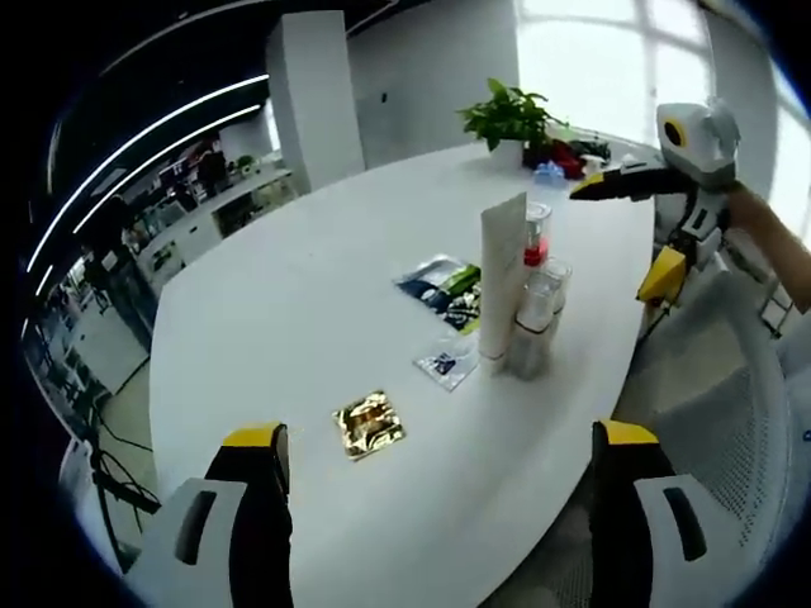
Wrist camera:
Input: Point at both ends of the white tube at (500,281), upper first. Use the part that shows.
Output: (505,191) and (489,371)
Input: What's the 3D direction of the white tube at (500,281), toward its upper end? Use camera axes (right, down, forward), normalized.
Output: (-0.14, -0.77, -0.62)
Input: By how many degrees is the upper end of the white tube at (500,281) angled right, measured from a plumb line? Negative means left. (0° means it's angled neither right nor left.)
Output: 0
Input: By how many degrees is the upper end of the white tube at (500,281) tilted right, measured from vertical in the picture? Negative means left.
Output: 5
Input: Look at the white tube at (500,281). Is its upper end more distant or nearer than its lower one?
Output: nearer
